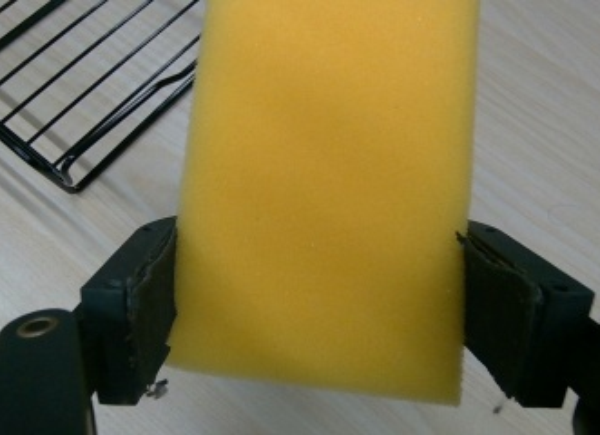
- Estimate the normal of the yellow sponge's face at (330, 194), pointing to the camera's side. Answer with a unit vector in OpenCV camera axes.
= x=0.01, y=-0.04, z=-1.00
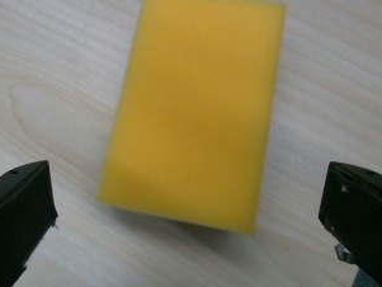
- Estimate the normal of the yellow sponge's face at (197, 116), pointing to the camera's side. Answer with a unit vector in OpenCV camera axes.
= x=0.11, y=-0.20, z=-0.97
